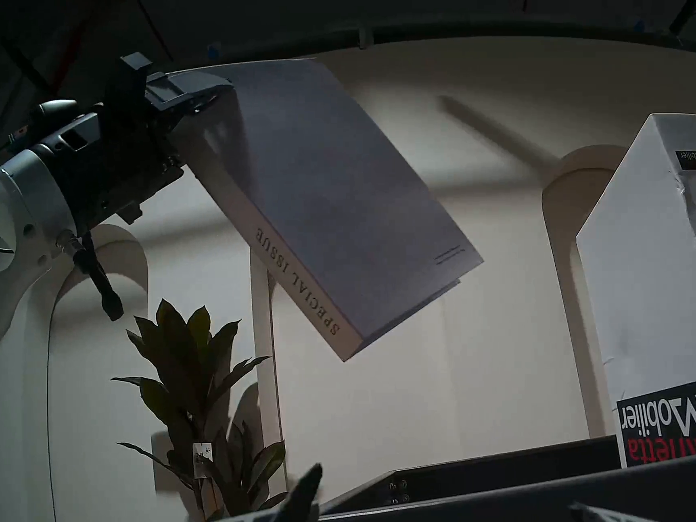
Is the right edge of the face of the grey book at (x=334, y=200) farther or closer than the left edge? farther
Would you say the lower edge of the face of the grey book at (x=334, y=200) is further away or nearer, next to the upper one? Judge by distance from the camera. nearer
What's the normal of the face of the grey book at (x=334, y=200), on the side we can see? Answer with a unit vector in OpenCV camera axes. (0.38, -0.57, -0.72)
